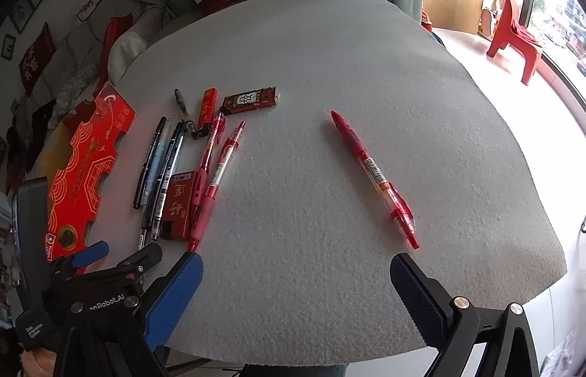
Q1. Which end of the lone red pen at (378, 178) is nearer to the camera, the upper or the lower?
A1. Lower

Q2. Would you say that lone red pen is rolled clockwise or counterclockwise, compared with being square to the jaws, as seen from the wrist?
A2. CCW

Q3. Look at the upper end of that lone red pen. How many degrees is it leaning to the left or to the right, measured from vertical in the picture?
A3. Left by 33 degrees

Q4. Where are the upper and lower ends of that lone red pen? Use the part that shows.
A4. (331, 111) and (419, 248)

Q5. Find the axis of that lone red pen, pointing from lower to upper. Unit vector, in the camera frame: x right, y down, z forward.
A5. x=-0.37, y=-0.80, z=0.47

